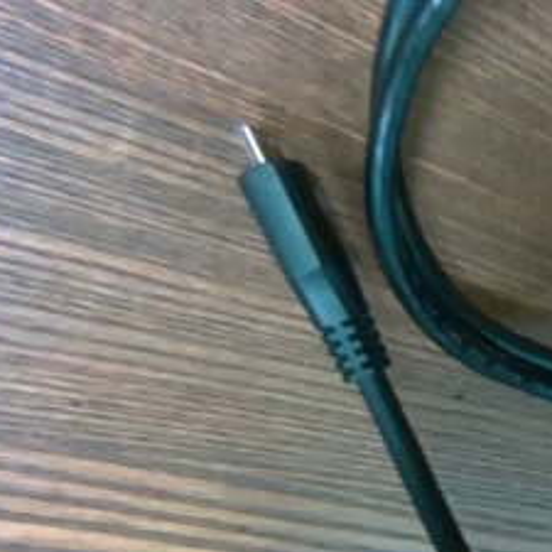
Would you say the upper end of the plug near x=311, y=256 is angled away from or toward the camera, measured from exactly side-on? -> Toward the camera.
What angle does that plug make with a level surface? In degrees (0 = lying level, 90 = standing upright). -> 4°.
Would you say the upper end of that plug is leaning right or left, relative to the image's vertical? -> Left.
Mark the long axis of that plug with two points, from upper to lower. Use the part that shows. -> x=247, y=123 and x=370, y=375
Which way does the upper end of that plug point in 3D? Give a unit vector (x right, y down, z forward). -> (-0.40, -0.88, -0.26)
